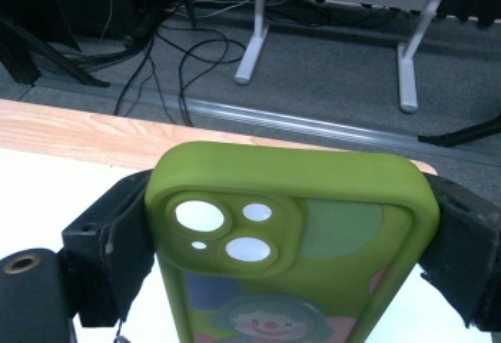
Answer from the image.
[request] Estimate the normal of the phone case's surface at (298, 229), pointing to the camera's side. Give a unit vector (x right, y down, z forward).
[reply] (-0.04, 0.58, -0.81)
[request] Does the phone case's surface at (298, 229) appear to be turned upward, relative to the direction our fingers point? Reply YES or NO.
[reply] NO
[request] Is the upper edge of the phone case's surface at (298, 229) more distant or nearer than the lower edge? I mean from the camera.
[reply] Nearer
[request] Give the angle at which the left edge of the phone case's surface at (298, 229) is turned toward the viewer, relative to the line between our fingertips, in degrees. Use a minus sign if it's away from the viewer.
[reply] -3
